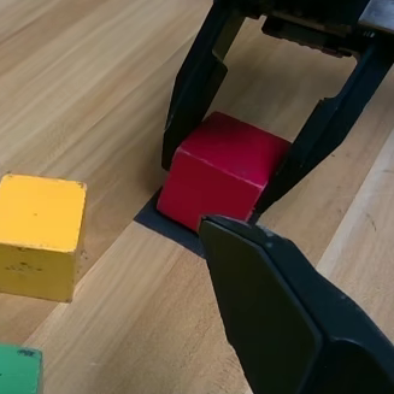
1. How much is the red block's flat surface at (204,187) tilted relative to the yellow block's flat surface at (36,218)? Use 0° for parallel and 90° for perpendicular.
83 deg
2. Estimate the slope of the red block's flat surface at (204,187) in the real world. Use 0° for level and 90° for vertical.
83 deg
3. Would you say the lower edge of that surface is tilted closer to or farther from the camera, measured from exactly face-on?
Farther from the camera
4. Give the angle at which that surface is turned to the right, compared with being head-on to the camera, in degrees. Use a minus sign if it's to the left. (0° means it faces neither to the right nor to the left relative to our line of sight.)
-26
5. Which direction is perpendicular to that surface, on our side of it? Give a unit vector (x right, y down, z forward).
[-0.40, 0.51, -0.76]
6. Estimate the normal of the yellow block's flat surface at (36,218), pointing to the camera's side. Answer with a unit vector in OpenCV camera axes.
[0.23, -0.66, -0.72]
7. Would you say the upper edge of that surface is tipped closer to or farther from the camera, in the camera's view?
Farther from the camera
